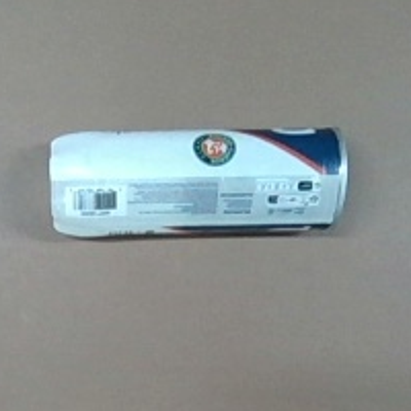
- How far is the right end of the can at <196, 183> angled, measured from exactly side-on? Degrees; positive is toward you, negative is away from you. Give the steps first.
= Ends: right <347, 183>; left <50, 184>
Axis, left to right (right, down, forward): [0.99, 0.01, 0.13]
Result: -7
